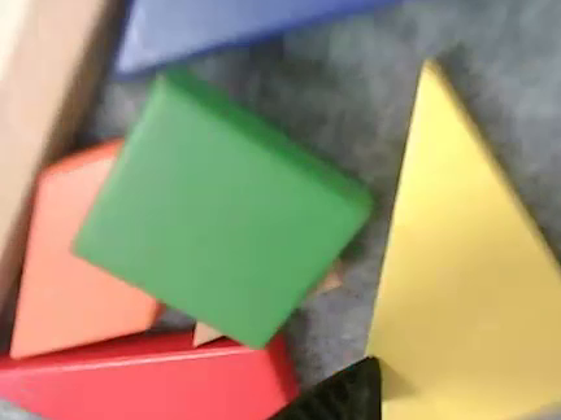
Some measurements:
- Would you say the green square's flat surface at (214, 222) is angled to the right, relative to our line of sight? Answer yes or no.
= No
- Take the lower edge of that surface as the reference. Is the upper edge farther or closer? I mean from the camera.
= Closer
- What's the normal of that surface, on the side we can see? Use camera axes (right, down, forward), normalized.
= x=-0.25, y=0.38, z=-0.89
